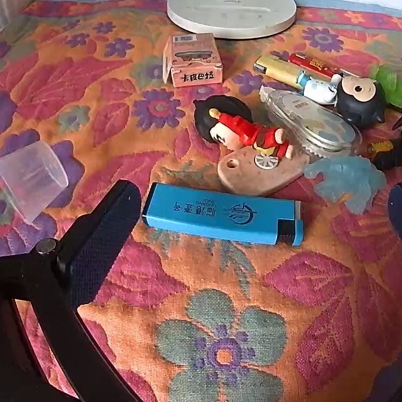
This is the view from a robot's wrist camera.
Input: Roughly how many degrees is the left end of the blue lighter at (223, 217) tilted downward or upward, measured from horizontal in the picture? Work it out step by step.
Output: Ends: left (145, 199); right (303, 228)
Result: 11° up
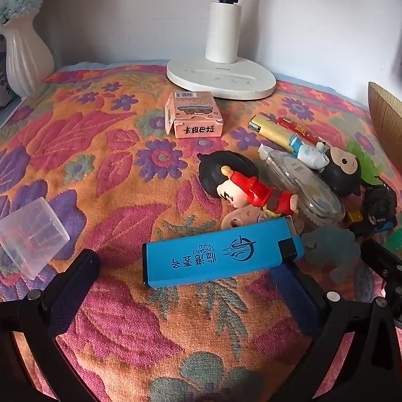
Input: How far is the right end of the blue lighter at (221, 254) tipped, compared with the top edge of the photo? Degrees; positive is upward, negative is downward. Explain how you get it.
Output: Ends: right (300, 234); left (141, 268)
Result: 12
